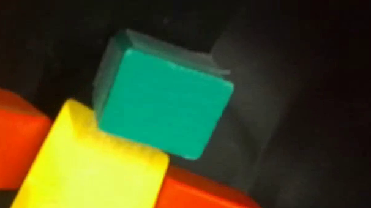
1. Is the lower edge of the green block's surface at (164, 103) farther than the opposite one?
Yes.
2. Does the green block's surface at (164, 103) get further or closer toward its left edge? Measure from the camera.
Closer.
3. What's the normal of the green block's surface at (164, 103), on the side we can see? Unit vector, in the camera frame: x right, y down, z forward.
x=0.21, y=0.21, z=-0.95
